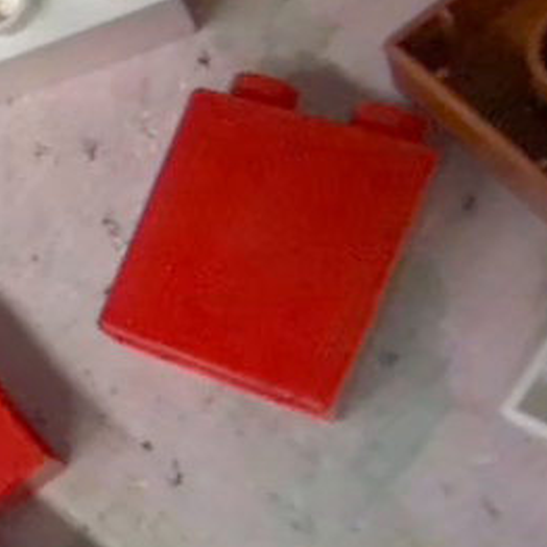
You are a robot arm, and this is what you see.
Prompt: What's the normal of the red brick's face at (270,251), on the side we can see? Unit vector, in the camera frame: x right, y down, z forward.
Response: x=-0.05, y=-0.13, z=-0.99

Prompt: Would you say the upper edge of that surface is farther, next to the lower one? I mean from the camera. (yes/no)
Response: yes

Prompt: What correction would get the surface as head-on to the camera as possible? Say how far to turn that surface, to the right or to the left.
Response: turn it right by 3 degrees

